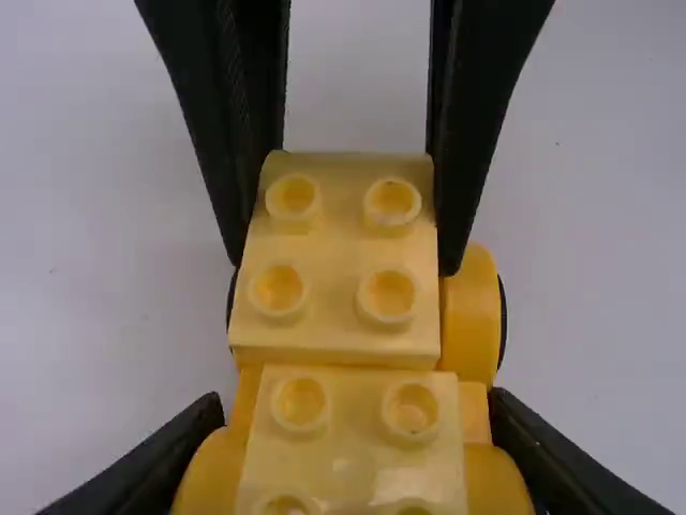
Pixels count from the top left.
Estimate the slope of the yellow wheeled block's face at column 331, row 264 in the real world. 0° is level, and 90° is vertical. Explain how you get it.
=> Normal (right, down, forward): [-0.06, -0.34, -0.94]
Up: [-0.01, -0.59, -0.81]
Result: 16 degrees
